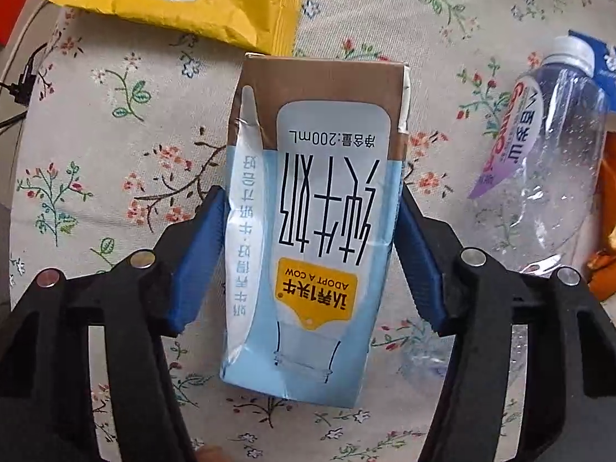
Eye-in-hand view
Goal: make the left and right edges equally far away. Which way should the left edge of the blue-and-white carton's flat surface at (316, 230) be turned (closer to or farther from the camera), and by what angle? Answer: Turn it closer to the camera by 16 deg.
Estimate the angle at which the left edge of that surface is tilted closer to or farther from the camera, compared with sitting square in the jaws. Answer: Farther by 17 deg.
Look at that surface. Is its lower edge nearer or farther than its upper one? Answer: Farther.
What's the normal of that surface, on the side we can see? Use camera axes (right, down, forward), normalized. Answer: x=-0.29, y=0.20, z=-0.94
